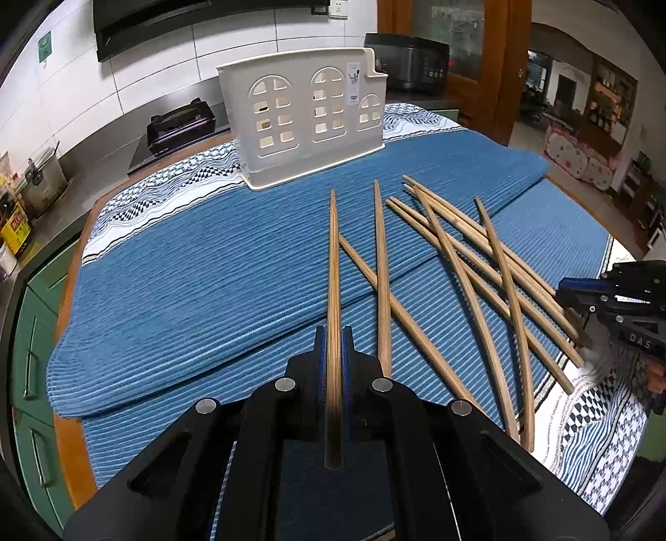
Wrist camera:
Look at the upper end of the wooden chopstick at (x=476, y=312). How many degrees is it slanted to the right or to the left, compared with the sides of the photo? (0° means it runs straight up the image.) 21 degrees left
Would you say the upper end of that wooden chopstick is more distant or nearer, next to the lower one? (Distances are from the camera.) more distant
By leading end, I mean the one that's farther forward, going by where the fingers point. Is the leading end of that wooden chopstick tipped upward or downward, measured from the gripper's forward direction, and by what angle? 39 degrees up
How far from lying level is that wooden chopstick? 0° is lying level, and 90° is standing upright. 3 degrees
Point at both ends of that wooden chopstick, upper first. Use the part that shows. (x=415, y=187) and (x=514, y=442)
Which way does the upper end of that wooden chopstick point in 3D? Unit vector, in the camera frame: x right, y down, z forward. x=-0.14, y=-0.81, z=0.57
